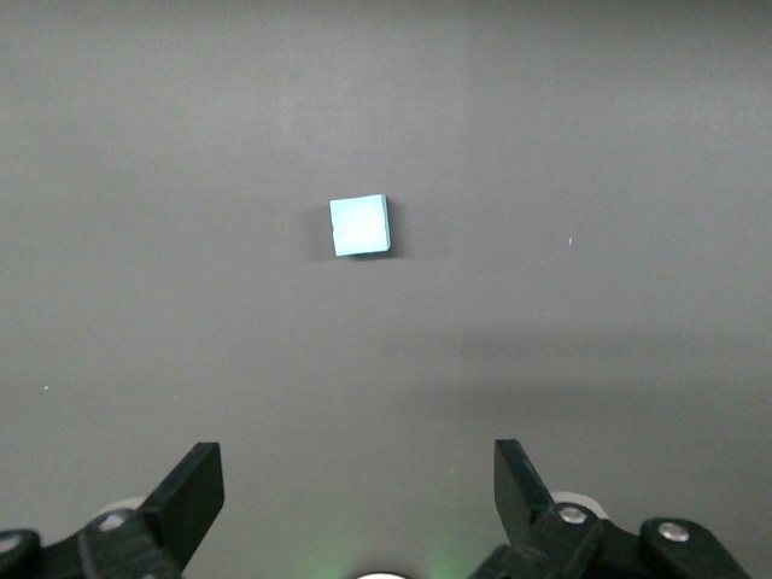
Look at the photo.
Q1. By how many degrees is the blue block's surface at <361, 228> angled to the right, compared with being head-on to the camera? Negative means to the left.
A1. -8

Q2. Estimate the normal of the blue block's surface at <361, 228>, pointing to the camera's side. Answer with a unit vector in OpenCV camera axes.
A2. [-0.09, 0.16, -0.98]

